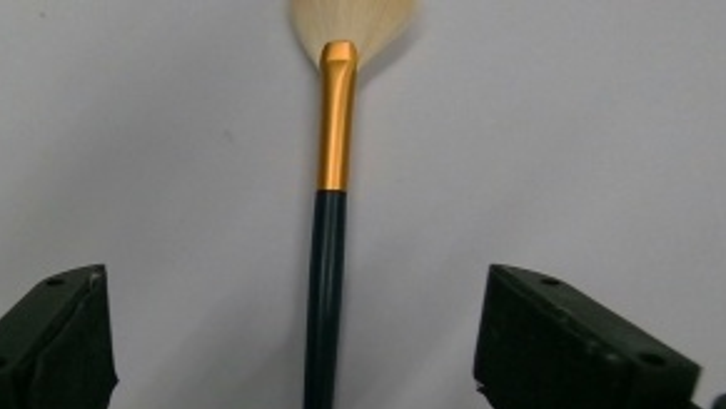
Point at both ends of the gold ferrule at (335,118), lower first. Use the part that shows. (331,190) and (340,41)
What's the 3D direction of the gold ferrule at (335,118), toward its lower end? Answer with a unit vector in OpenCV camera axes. [-0.04, 0.99, -0.16]
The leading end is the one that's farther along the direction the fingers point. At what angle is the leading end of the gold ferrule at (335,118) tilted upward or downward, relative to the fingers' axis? upward by 73°
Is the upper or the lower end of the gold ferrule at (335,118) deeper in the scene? the upper end
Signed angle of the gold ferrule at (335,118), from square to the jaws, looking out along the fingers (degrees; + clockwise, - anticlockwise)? 3
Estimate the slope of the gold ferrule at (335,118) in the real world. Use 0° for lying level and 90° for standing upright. 0°
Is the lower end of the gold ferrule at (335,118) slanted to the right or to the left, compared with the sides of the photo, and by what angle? to the left by 3°
